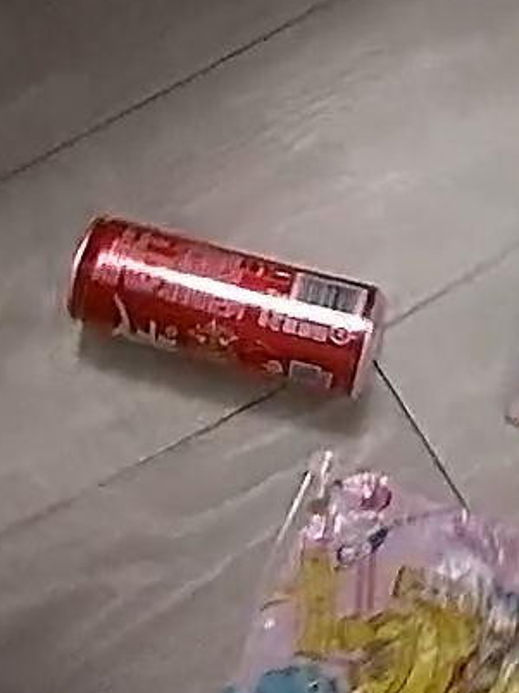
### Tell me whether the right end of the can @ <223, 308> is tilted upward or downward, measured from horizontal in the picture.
down

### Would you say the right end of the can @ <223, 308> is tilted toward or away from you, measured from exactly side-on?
toward

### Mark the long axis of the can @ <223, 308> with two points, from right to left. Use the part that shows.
<374, 348> and <73, 264>

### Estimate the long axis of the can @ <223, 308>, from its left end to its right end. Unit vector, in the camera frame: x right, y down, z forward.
x=0.96, y=0.27, z=-0.12

